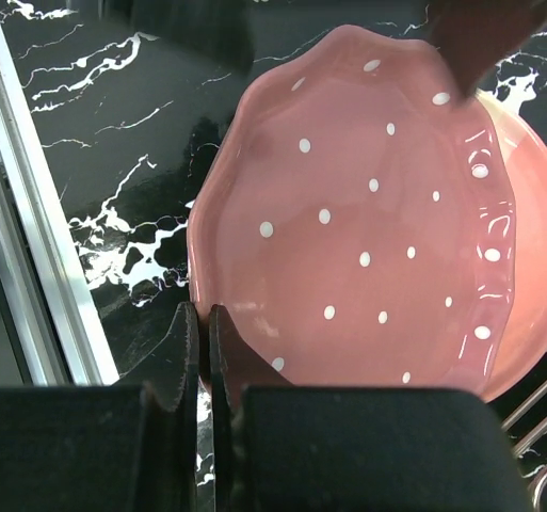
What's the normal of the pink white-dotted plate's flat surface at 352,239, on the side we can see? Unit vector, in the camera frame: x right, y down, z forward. [0.44, 0.06, -0.89]
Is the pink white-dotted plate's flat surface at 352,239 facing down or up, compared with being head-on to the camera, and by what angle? Down by 2 deg
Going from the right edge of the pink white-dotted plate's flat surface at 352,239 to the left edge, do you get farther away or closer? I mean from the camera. Closer
